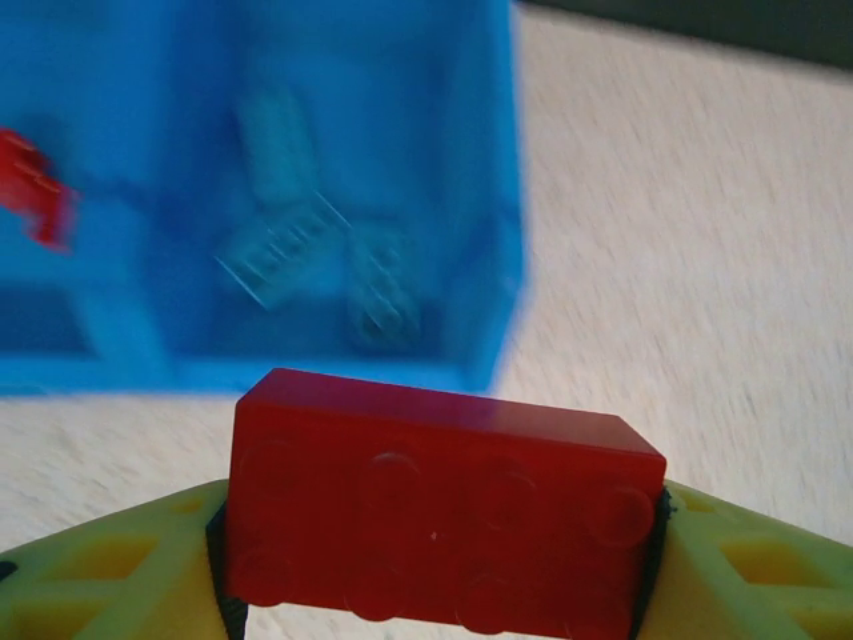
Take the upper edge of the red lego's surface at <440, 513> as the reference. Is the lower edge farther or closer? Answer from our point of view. Farther
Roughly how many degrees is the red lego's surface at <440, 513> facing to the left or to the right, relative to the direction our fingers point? Right by 1°
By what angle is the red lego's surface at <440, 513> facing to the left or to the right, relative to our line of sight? Right by 1°
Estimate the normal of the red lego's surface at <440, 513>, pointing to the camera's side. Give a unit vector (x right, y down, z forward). (0.00, 0.11, -0.99)
